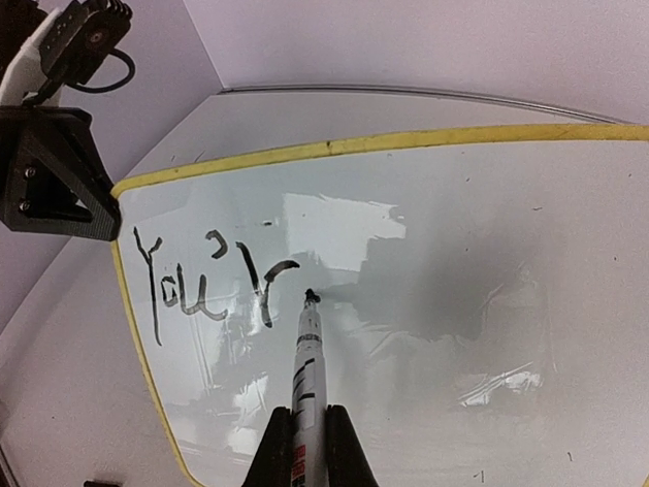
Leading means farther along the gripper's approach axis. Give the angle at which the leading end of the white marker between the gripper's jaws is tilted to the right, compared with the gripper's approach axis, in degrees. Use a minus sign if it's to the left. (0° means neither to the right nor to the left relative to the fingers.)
0

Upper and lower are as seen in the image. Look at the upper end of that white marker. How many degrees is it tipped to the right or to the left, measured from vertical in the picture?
0°

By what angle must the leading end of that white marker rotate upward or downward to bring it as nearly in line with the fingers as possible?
turn it up by 2°

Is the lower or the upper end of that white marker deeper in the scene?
upper

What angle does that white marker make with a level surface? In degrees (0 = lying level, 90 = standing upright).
24°

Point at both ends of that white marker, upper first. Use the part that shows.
(310, 289) and (308, 486)

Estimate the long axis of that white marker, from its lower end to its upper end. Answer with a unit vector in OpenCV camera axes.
(-0.03, -0.42, 0.90)

